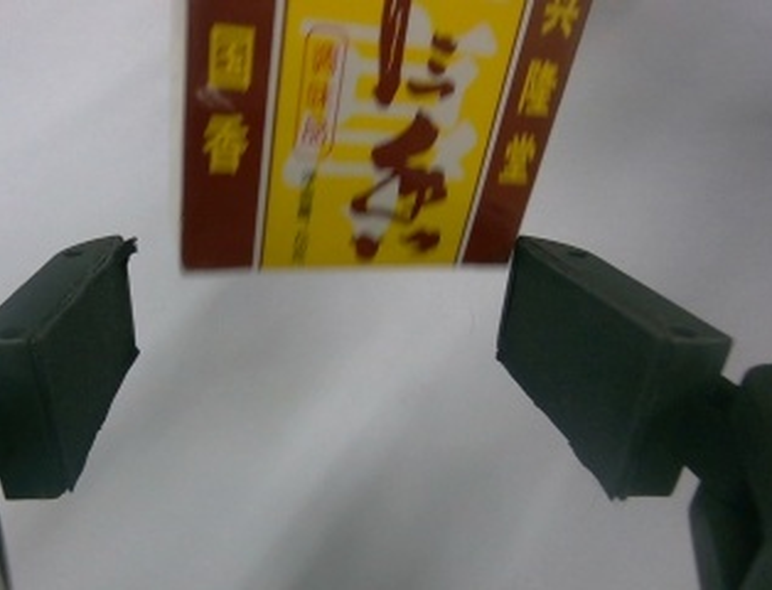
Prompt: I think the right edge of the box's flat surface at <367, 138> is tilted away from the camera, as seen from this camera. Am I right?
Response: Yes.

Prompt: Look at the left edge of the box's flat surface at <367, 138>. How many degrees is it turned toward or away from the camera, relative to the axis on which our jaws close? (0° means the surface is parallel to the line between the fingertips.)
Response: Toward by 7 degrees.

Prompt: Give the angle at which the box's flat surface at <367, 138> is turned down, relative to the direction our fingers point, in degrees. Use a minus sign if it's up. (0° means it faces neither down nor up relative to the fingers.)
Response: 7

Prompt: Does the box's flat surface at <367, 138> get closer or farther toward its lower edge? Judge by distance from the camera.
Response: Farther.

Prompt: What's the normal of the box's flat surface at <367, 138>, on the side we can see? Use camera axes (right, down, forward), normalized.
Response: x=0.29, y=0.41, z=-0.86

